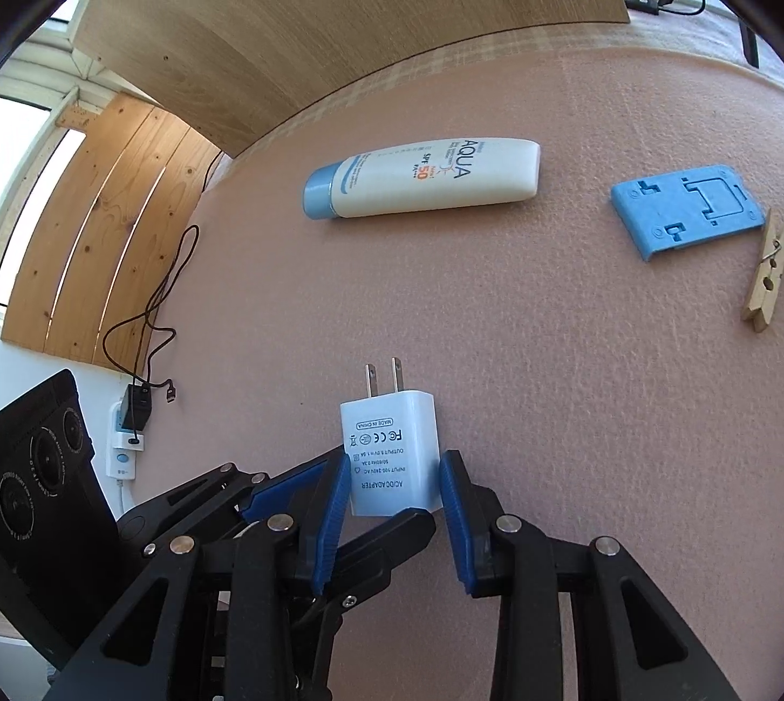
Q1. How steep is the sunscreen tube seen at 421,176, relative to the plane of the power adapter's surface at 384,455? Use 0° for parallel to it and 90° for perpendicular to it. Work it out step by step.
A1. Ends: left 301,200; right 542,169
Axis, right to left (right, down, forward): x=-0.83, y=-0.13, z=0.53
Other normal: x=-0.51, y=-0.20, z=-0.84
Result: 0 degrees

